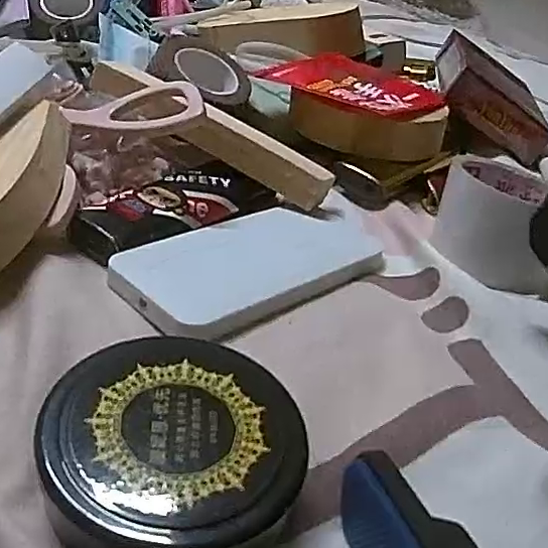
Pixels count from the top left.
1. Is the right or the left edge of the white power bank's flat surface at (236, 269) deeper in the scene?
Right
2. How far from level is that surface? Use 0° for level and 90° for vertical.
4 deg
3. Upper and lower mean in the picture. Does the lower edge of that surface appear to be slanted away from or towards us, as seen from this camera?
Towards
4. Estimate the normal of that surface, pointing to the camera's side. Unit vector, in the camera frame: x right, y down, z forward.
[0.18, -0.83, -0.52]
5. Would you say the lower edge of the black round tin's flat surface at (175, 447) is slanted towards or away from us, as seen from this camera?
Towards
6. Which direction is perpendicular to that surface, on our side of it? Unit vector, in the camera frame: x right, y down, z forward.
[0.18, -0.77, -0.61]
